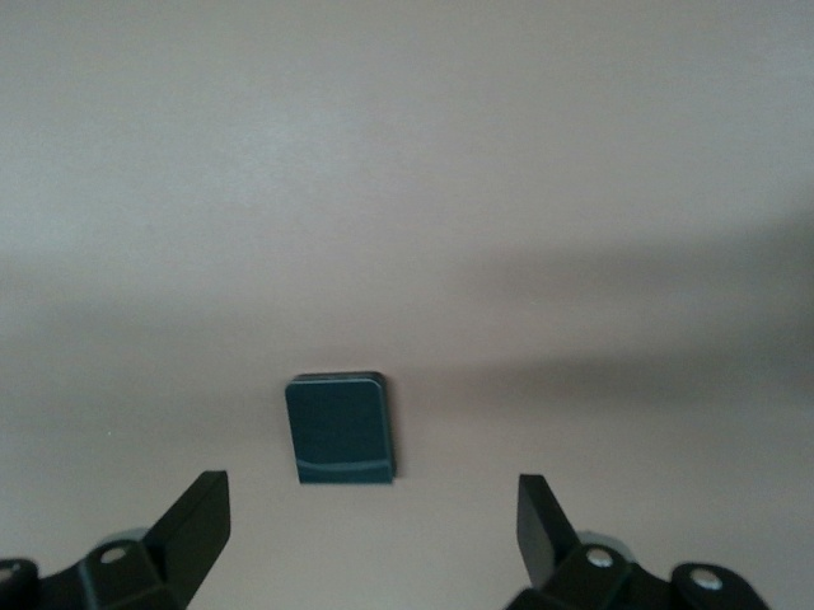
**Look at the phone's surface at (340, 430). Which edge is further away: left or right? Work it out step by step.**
Normal (right, down, forward): (-0.15, 0.20, -0.97)
Result: left

